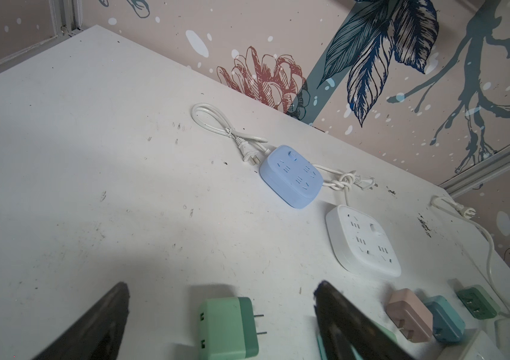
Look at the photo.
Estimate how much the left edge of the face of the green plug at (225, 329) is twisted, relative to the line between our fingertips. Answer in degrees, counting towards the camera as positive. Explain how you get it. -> Normal (right, down, forward): x=0.43, y=-0.62, z=-0.66
Line between the fingertips: x=0.98, y=-0.01, z=0.18
Result: 18
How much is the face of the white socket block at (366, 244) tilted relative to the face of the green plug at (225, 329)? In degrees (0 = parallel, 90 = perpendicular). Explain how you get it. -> Normal (right, down, forward): x=0.48, y=-0.61, z=-0.63
Other normal: x=0.43, y=-0.62, z=-0.66
Result: 3°
